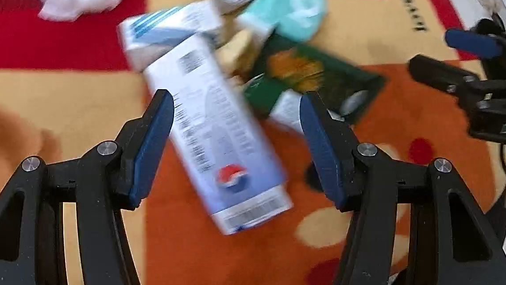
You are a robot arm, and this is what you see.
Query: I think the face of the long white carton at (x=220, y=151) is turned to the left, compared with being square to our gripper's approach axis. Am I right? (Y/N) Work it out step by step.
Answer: Normal (right, down, forward): (-0.14, 0.06, -0.99)
Fingers: (-0.06, -0.62, 0.78)
Result: Y
